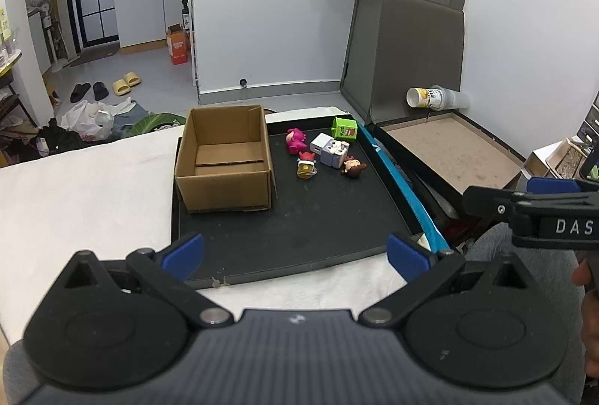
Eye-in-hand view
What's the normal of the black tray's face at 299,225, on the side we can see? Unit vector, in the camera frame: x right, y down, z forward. x=0.09, y=-0.63, z=-0.77
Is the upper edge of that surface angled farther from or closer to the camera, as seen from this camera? Farther
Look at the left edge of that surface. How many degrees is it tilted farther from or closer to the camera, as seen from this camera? Closer by 6°
